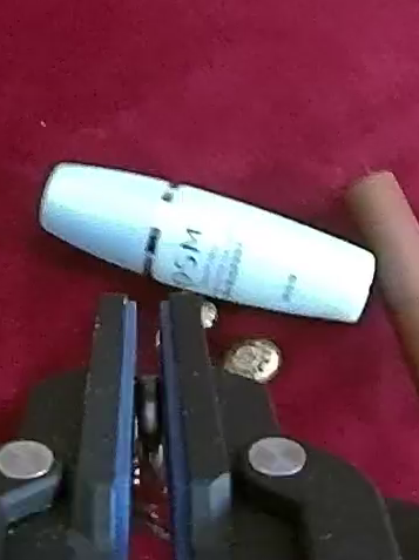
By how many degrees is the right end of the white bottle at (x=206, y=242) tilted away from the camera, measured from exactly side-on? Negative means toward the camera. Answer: -3
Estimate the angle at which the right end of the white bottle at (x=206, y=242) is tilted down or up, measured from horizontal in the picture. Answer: 18° down.
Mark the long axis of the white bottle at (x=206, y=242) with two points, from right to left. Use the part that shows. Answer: (x=367, y=295) and (x=45, y=187)
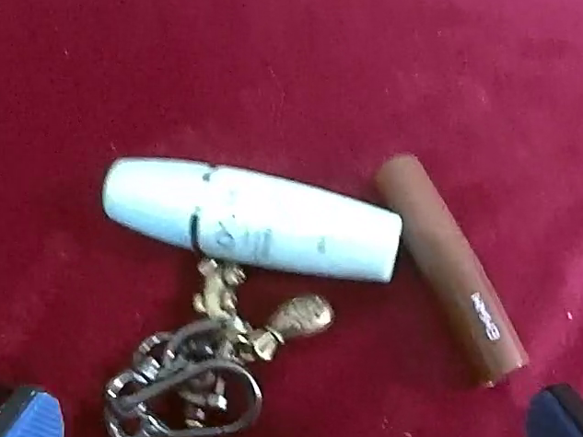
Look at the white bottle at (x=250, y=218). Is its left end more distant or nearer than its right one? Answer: More distant.
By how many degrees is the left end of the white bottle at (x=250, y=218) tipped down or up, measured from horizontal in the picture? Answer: 13° up.
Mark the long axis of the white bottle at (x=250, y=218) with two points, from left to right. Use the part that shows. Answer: (x=104, y=185) and (x=397, y=252)
